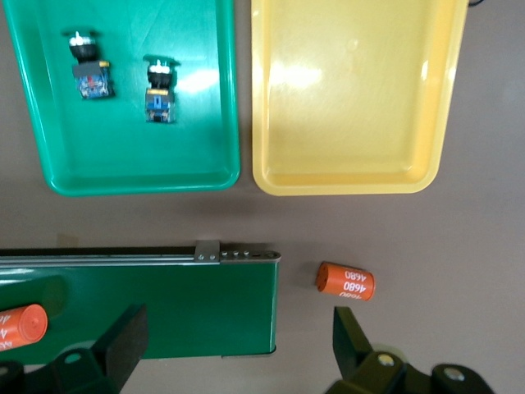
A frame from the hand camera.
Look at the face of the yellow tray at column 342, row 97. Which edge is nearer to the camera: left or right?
Left.
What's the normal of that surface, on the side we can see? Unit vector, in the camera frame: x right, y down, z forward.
x=0.09, y=0.30, z=-0.95
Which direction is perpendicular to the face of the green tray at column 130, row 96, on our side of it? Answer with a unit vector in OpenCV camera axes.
x=0.08, y=0.29, z=-0.95
